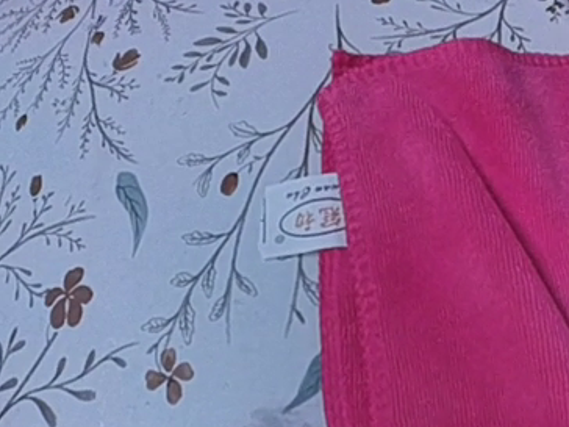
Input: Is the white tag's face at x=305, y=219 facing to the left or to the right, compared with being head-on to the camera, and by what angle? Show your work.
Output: Normal (right, down, forward): (-0.31, -0.37, -0.88)
Result: 17° to the left
